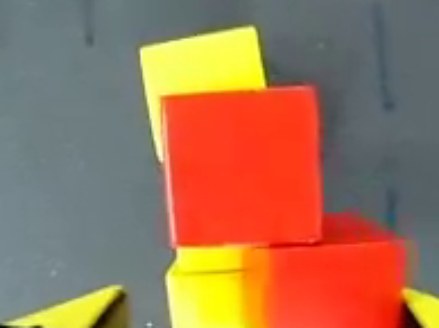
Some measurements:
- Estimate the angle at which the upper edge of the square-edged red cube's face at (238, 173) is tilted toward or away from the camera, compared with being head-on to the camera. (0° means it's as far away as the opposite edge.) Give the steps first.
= Normal (right, down, forward): (-0.10, 0.12, -0.99)
Result: Toward the camera by 8 deg.
